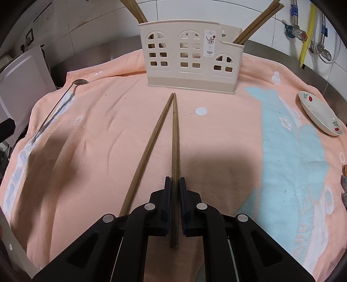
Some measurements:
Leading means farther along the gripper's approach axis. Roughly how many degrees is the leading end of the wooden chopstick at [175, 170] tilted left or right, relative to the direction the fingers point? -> Right by 1 degree
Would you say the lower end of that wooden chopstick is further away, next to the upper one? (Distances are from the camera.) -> Nope
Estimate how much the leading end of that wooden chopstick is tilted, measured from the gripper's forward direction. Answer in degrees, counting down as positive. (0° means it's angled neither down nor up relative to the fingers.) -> -37
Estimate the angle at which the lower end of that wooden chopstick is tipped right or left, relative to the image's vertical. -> 0 degrees
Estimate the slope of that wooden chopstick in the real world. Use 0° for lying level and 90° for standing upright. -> 1 degree
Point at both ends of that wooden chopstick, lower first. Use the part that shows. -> [174, 247] and [175, 93]
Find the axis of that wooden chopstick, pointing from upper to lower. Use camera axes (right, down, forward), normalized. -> x=-0.01, y=0.75, z=-0.66
